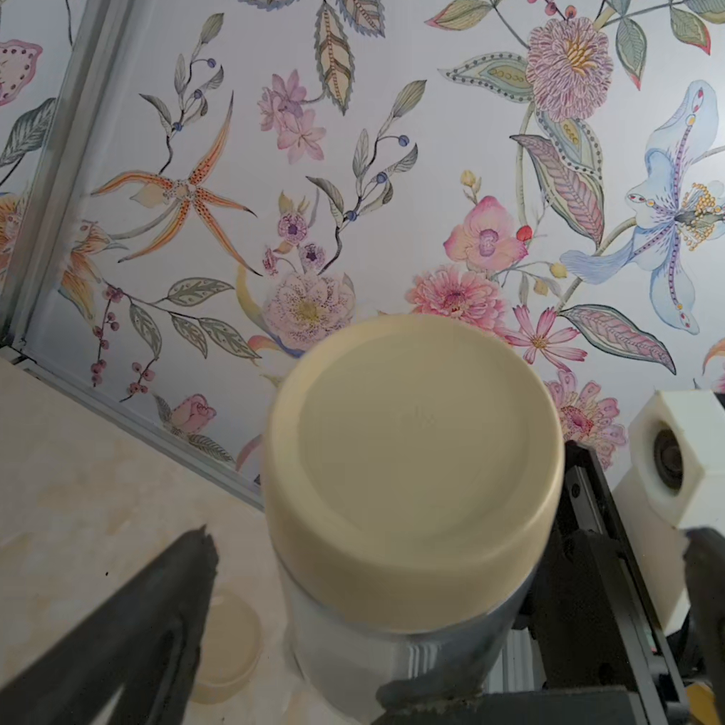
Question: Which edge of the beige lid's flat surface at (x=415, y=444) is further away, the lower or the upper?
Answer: Upper.

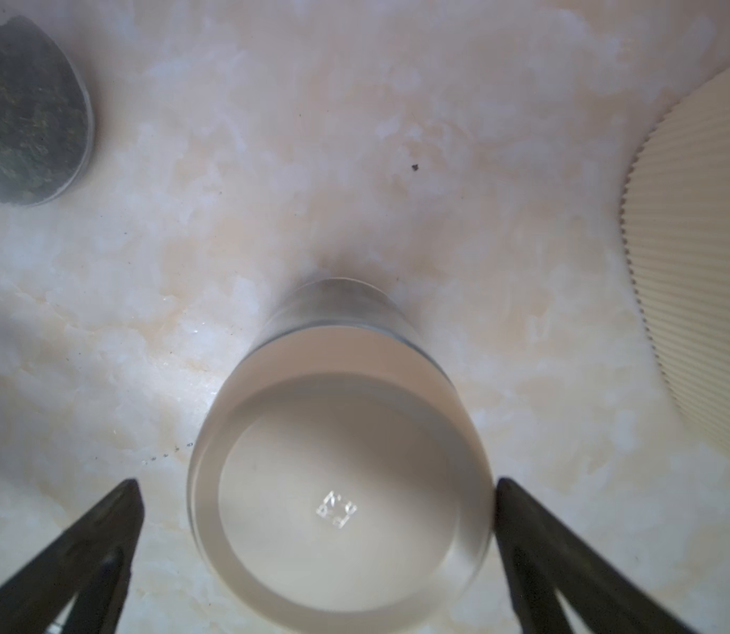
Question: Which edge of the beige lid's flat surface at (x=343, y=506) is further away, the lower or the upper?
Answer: Lower.

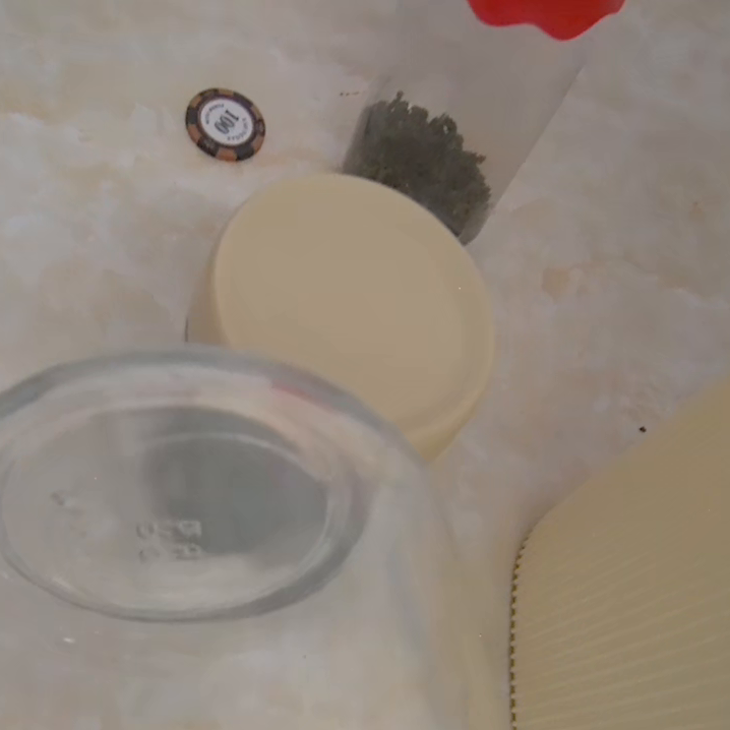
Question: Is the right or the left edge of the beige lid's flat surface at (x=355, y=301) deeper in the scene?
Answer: Right.

